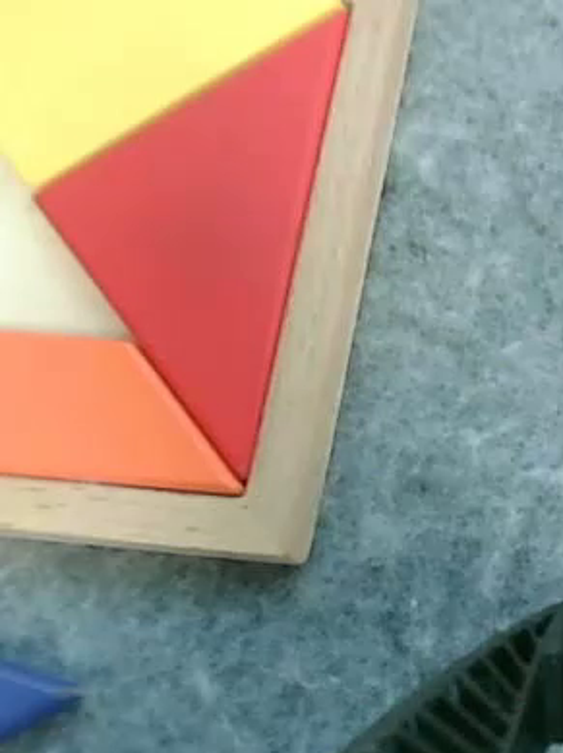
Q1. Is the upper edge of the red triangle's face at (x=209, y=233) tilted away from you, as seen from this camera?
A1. yes

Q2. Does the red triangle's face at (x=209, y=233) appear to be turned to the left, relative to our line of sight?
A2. yes

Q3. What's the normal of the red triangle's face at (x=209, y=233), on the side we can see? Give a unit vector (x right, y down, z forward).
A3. x=-0.29, y=-0.36, z=-0.89

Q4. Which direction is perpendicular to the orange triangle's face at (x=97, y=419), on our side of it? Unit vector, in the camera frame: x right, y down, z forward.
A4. x=-0.33, y=-0.36, z=-0.87

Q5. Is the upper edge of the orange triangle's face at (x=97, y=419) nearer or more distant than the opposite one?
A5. more distant

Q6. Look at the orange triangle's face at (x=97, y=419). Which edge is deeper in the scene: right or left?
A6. the left edge

